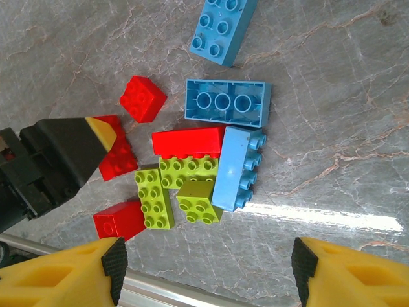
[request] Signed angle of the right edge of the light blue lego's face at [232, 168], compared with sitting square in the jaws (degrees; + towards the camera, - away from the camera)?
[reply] 27
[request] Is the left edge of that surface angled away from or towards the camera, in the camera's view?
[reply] away
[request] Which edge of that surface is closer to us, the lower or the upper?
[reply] upper
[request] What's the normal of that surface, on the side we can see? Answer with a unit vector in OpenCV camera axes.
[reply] [-0.46, 0.18, -0.87]
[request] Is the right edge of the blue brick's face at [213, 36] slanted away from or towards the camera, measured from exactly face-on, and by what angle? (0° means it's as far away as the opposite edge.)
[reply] 28 deg towards
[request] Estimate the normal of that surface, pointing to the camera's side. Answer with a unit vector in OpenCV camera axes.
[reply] [-0.49, 0.17, -0.85]
